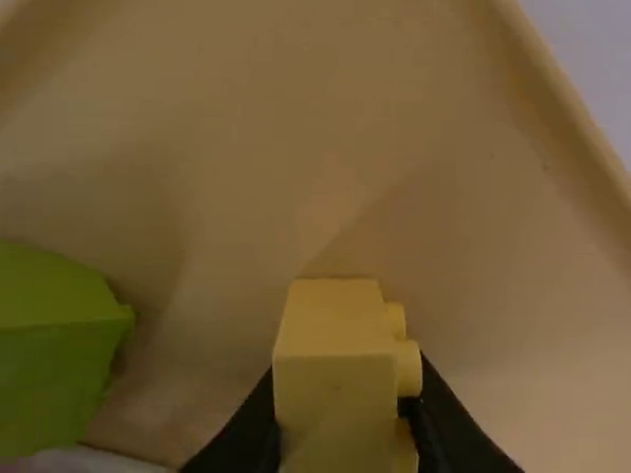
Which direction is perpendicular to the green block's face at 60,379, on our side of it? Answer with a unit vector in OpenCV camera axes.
x=0.83, y=0.41, z=-0.37
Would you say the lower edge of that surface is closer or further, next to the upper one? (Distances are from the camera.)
Further.
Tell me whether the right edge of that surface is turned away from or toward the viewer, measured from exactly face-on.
Away.
